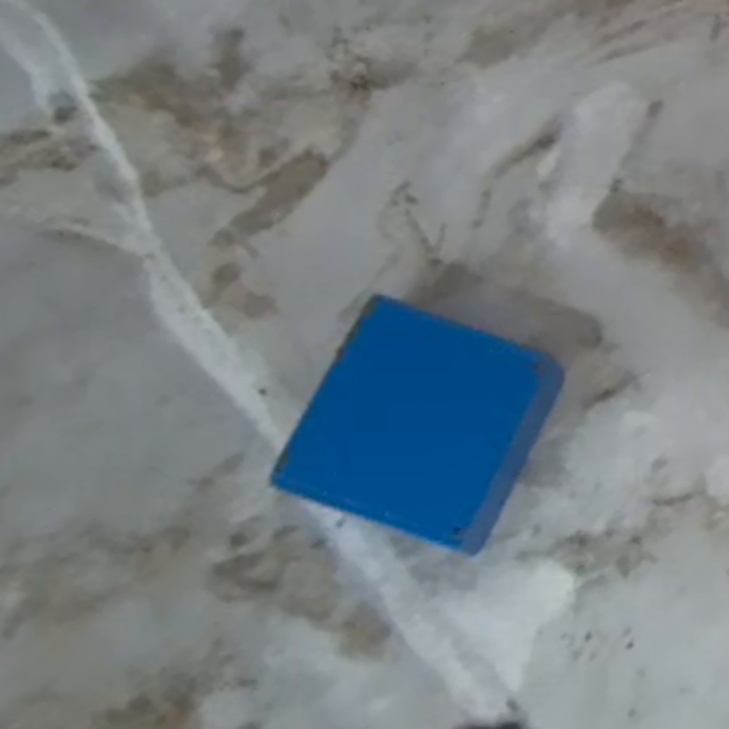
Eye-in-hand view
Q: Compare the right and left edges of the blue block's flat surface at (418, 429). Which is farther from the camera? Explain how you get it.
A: Normal (right, down, forward): x=-0.26, y=-0.20, z=-0.95
Result: Left
